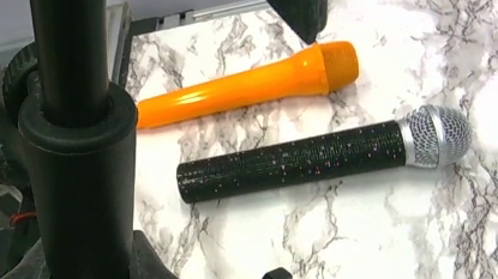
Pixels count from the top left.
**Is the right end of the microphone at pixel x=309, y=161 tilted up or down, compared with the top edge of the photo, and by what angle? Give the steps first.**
Ends: right x=470, y=129; left x=178, y=187
Result: 11 degrees up

